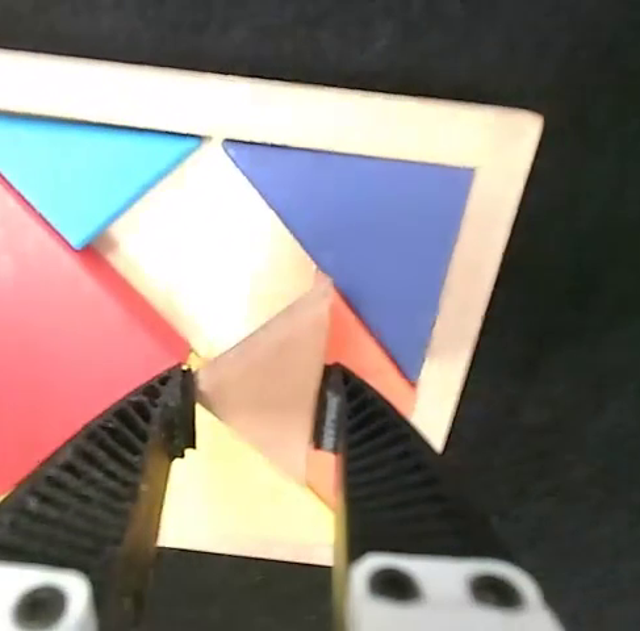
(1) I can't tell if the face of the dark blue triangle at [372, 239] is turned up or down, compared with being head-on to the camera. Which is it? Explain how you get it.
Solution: Normal (right, down, forward): [0.04, 0.43, -0.90]
Result: down
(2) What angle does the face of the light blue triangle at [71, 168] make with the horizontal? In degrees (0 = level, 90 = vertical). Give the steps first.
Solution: Normal (right, down, forward): [0.12, 0.44, -0.89]
Up: [0.09, 0.46, -0.88]
Result: 2°
